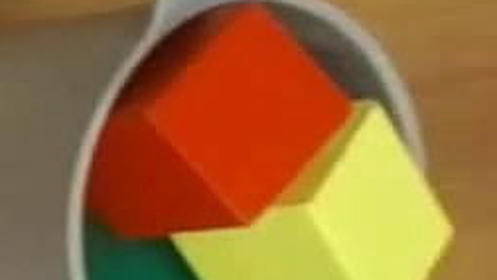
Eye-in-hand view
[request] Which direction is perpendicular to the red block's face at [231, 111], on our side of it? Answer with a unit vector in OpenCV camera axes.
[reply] [0.66, -0.10, -0.75]
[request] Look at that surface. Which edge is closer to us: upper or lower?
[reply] Lower.
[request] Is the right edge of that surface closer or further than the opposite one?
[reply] Further.
